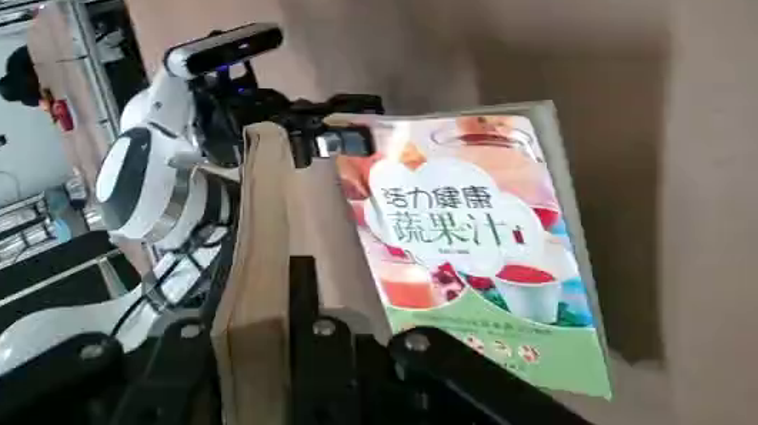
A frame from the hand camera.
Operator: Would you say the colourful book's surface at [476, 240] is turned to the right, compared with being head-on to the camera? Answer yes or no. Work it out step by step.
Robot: Normal (right, down, forward): [-0.54, 0.52, -0.67]
Result: No.
